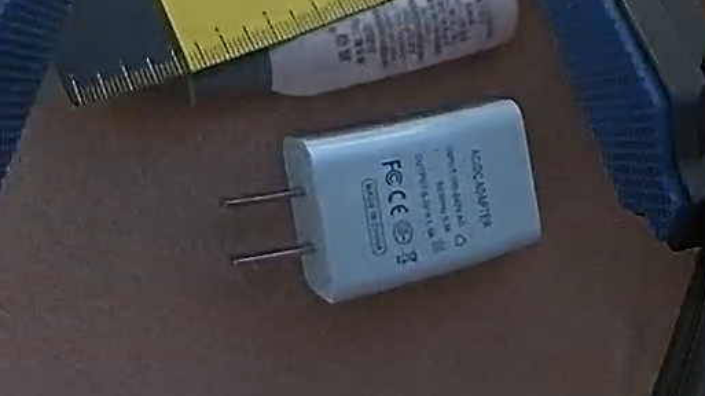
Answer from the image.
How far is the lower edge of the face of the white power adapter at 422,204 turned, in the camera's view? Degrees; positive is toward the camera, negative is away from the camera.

-9

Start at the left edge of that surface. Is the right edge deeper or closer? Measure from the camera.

deeper

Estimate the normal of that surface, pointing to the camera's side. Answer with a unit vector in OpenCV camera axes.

x=0.32, y=0.14, z=-0.94

